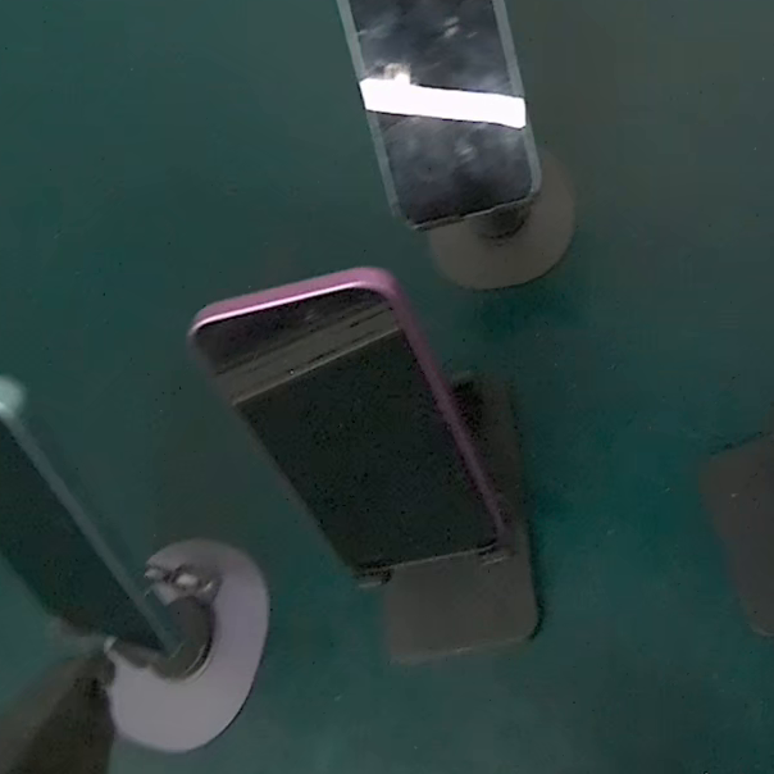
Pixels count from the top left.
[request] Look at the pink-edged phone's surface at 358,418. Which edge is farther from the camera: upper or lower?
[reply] lower
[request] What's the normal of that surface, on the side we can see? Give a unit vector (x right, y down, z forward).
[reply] (-0.05, 0.76, -0.65)
